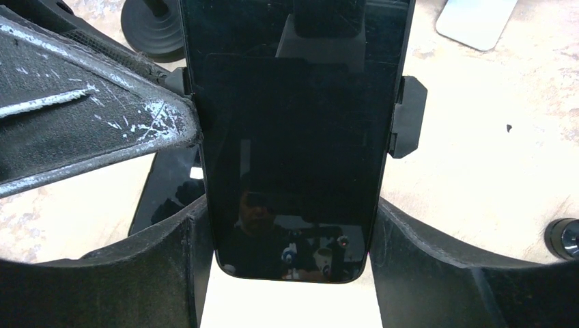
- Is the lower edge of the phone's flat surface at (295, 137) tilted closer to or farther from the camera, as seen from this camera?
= Farther.
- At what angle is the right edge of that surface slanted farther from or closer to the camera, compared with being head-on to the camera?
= 1 deg closer.
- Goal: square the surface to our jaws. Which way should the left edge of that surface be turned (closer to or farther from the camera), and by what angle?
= Turn it 1 deg closer to the camera.
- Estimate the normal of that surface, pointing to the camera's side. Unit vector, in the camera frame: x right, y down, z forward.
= (-0.03, 0.40, -0.91)
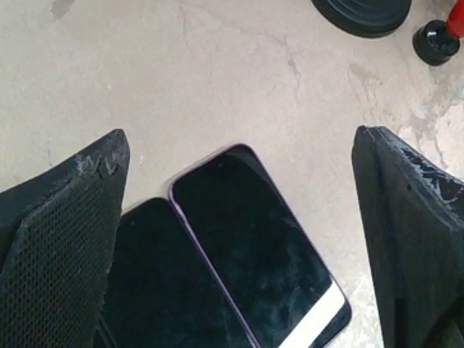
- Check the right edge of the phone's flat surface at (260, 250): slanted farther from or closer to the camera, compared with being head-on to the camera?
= Farther.
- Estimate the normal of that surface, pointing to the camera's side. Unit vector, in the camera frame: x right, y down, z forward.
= (0.31, -0.26, -0.91)
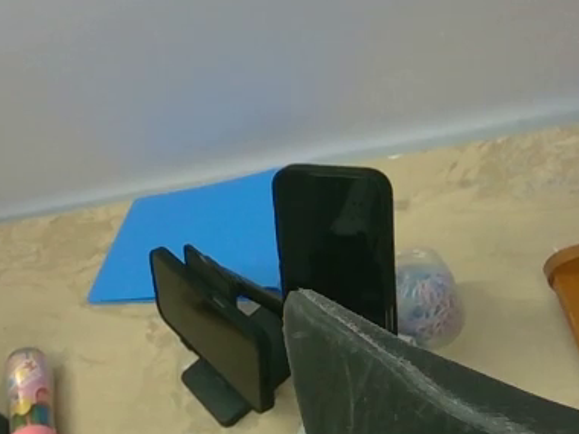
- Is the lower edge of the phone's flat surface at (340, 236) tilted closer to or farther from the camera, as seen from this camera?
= Farther.
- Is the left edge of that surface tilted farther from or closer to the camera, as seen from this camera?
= Farther.
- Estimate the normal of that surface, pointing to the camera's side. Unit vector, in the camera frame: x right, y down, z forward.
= (-0.51, 0.34, -0.79)
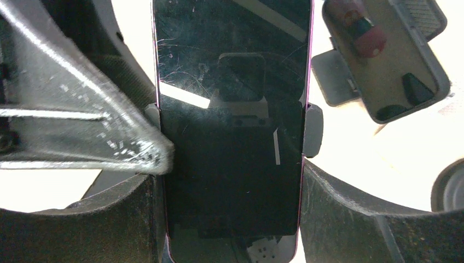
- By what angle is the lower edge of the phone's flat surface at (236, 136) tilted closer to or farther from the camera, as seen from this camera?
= 13 deg farther.
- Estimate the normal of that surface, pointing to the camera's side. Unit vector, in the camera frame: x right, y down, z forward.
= (0.00, 0.21, -0.98)
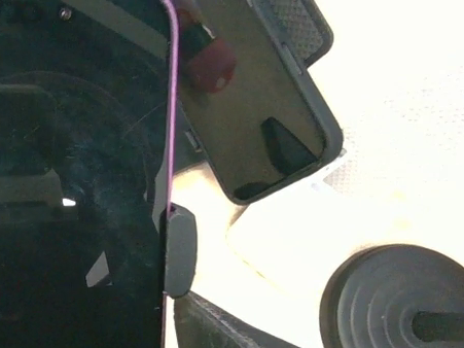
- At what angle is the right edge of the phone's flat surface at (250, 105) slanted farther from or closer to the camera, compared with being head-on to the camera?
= 36 deg closer.
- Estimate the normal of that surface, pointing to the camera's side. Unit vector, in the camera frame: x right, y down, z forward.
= (-0.61, 0.26, -0.75)
